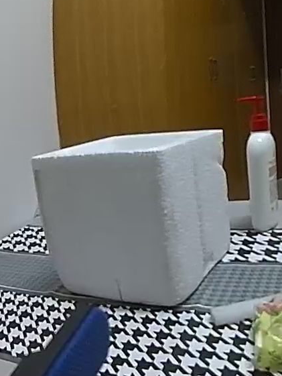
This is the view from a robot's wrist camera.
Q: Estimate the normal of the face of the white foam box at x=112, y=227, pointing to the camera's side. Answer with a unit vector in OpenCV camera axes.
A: (-0.47, 0.24, -0.85)
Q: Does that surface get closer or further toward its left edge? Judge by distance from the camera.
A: Further
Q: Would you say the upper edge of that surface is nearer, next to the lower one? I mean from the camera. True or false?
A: True
